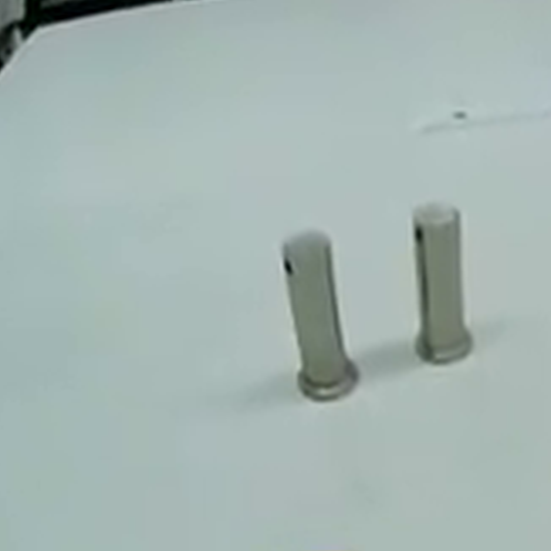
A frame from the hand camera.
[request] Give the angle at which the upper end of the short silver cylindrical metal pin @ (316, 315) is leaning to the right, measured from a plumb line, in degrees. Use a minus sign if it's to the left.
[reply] 1
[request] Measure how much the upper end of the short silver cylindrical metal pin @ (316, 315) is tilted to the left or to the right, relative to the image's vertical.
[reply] 9° left
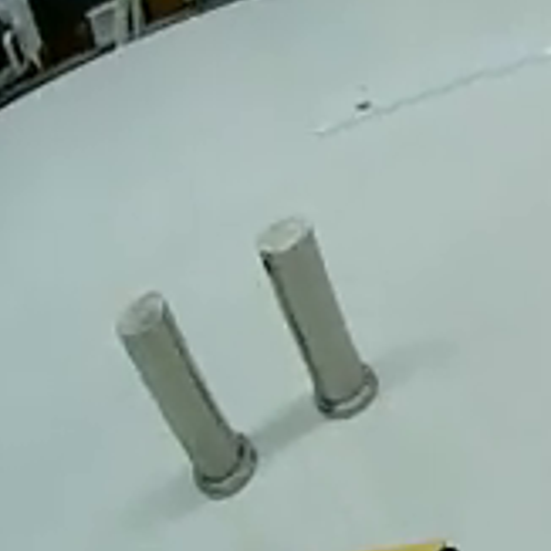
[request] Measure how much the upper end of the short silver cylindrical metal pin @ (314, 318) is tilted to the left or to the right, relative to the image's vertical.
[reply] 22° left
